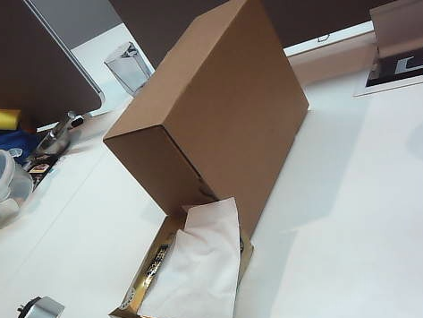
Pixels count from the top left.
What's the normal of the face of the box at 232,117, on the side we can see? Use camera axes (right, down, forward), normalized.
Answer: (0.77, -0.12, -0.62)
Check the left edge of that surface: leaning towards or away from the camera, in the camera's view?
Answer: Towards
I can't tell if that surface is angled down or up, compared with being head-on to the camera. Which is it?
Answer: Up
